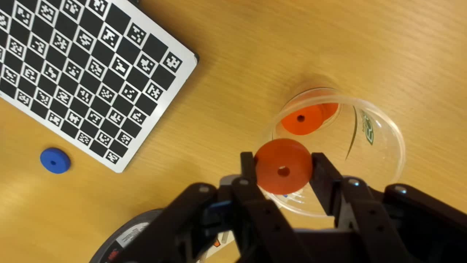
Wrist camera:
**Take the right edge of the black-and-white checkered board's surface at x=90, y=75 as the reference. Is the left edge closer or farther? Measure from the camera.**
Farther

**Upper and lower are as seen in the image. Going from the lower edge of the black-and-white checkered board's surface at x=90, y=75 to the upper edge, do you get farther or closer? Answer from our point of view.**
Closer

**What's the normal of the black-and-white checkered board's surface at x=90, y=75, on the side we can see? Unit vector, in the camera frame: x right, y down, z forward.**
x=-0.20, y=0.51, z=-0.83

